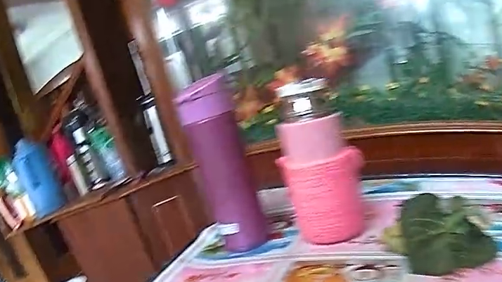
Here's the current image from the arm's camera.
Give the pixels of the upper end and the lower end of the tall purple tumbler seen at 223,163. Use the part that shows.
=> 198,78 and 248,250
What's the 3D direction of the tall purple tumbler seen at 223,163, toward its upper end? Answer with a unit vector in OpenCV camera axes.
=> x=-0.25, y=-0.96, z=-0.11
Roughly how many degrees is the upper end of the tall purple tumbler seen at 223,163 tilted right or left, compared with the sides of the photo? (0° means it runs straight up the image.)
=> Left by 16°
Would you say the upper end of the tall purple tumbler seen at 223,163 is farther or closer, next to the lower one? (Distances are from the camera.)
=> Closer
